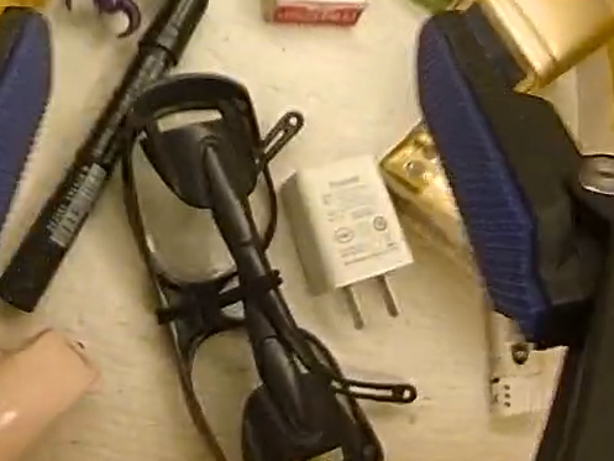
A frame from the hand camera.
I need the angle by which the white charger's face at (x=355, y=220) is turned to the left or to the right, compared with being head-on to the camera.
right by 21 deg
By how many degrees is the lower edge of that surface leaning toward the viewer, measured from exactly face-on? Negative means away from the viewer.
14
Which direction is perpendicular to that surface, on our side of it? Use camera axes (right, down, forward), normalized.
(0.30, -0.20, -0.93)
